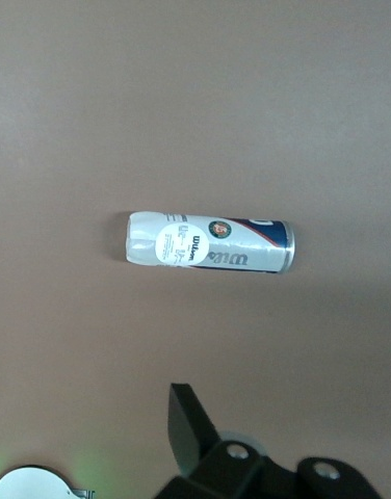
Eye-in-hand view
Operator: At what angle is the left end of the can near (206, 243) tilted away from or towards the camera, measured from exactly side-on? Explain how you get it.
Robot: Ends: left (126, 238); right (295, 248)
Axis, right to left (right, down, forward): x=-0.97, y=-0.06, z=-0.23
Result: 15 deg towards
